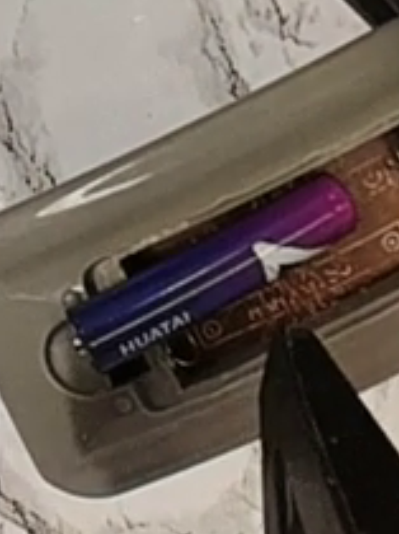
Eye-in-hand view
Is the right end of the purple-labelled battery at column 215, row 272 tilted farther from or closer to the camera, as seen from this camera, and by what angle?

4 deg farther

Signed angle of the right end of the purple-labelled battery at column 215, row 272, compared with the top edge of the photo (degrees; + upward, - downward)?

29

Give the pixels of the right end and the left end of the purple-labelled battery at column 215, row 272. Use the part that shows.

column 349, row 193 and column 78, row 346

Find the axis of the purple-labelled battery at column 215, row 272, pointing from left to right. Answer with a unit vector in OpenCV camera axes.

(0.87, -0.49, 0.06)

